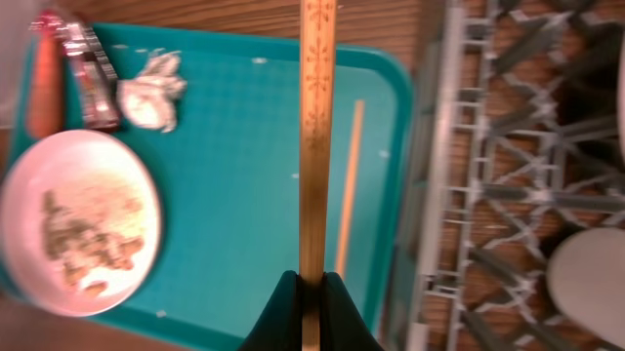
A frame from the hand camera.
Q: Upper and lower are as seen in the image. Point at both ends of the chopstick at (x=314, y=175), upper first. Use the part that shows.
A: (x=317, y=0) and (x=310, y=350)
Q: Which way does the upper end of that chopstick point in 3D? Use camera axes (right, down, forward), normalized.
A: x=0.02, y=-0.93, z=-0.36
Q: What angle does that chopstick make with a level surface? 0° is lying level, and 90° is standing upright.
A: 22 deg
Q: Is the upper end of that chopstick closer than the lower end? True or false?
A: True
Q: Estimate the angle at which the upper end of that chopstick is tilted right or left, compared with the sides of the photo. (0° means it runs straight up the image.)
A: 1 deg right
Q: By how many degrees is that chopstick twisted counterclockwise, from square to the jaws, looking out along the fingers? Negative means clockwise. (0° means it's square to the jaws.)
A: 0
